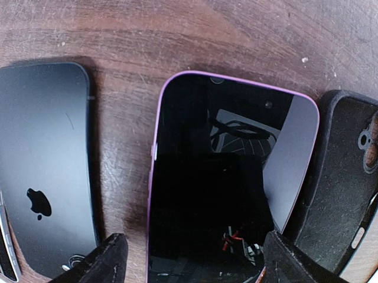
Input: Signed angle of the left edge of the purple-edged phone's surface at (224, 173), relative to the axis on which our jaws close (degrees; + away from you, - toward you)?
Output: -5
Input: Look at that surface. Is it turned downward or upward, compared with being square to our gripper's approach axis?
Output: Upward.
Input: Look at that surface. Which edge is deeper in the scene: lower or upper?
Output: The lower edge.
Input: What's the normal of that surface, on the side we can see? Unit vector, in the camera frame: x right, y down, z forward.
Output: x=0.06, y=0.19, z=-0.98
